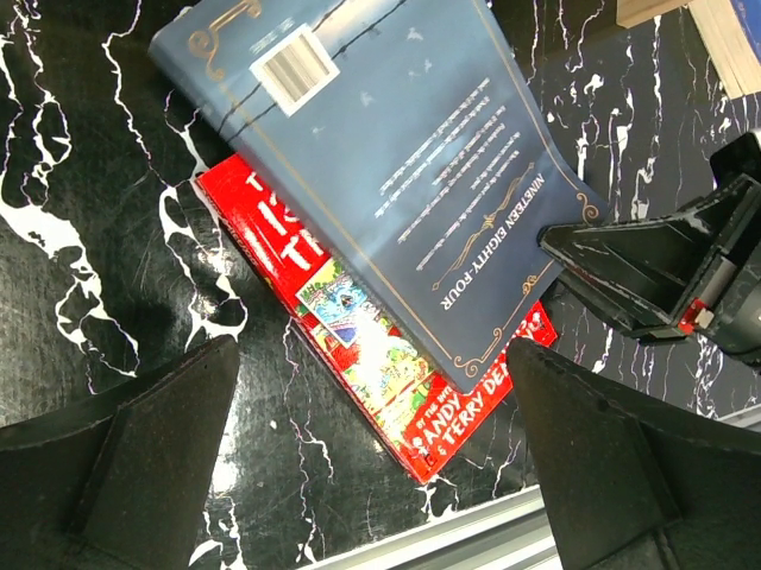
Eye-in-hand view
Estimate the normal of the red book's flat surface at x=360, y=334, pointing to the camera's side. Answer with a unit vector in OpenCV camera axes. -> x=0.47, y=0.09, z=-0.88
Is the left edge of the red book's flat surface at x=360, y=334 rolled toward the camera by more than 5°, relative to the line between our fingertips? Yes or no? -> yes
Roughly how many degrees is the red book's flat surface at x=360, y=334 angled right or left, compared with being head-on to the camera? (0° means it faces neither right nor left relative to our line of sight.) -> right by 26°
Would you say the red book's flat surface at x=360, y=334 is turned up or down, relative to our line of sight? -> down
